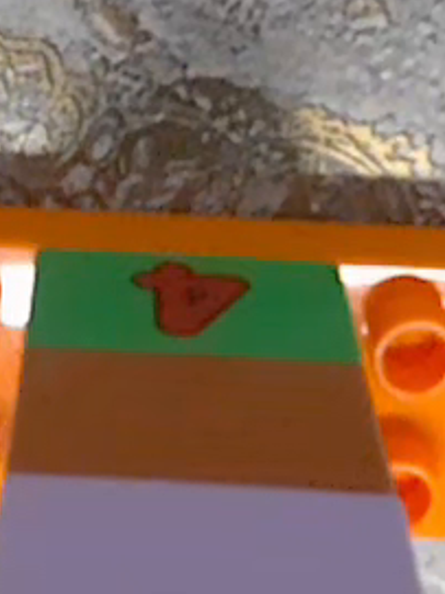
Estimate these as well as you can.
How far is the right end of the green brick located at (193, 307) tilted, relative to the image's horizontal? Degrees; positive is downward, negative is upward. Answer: 4
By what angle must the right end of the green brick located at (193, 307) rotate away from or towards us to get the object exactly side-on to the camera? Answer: Turn it 2 degrees towards us.
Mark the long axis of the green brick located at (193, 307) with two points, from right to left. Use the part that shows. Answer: (360, 320) and (29, 295)
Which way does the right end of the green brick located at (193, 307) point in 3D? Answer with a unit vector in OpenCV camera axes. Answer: x=1.00, y=0.07, z=0.05
